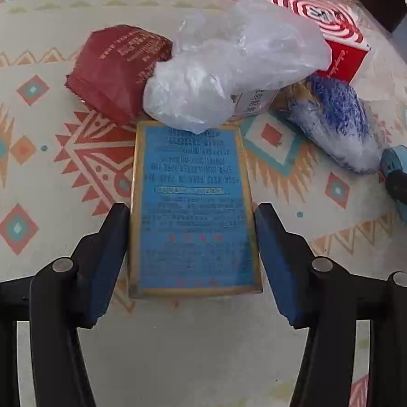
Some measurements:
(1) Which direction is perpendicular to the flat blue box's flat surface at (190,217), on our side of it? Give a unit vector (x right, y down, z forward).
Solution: [0.20, -0.32, -0.93]
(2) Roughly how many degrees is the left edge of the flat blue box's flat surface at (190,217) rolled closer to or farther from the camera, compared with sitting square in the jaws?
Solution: Closer by 9 degrees.
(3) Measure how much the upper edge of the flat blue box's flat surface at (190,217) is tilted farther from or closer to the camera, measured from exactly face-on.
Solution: Farther by 16 degrees.
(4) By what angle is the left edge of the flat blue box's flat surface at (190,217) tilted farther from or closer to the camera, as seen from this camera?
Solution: Closer by 9 degrees.
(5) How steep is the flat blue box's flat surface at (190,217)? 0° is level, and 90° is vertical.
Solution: 2 degrees.
